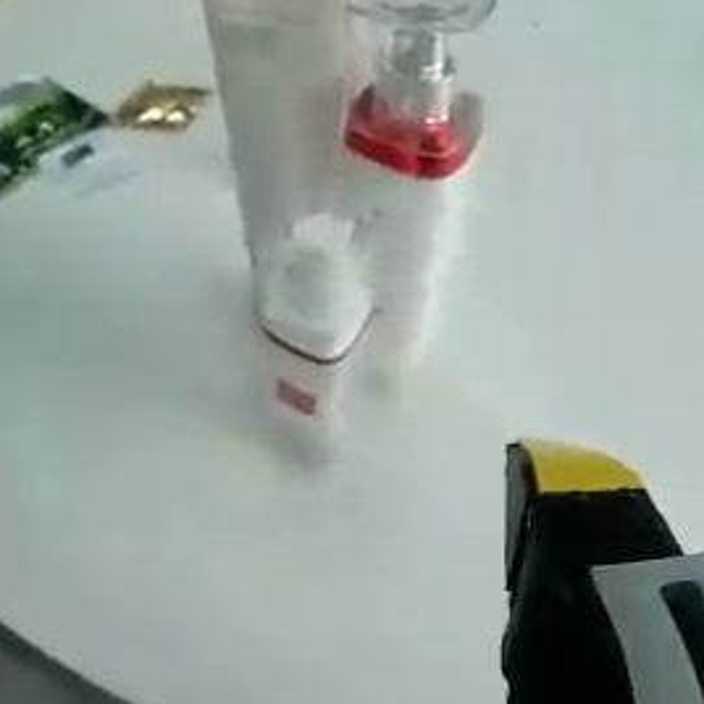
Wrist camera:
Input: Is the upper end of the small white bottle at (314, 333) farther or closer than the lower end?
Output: closer
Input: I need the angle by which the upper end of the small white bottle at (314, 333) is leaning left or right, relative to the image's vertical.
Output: right by 3°
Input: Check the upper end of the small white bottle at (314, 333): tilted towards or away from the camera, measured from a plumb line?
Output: away
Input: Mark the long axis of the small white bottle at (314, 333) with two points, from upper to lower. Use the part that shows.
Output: (319, 216) and (307, 450)
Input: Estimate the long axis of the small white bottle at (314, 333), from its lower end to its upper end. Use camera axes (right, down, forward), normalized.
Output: [0.07, -0.68, -0.73]
